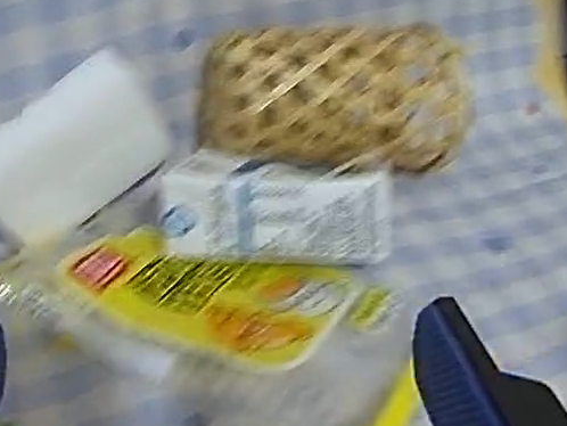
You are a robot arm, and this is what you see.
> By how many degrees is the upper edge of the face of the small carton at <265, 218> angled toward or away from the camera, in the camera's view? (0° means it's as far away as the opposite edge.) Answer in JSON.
{"direction": "toward", "degrees": 8}
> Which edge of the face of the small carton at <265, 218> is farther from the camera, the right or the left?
Left.
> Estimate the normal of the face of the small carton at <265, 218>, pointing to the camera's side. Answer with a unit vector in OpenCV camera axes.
[-0.13, 0.12, -0.98]
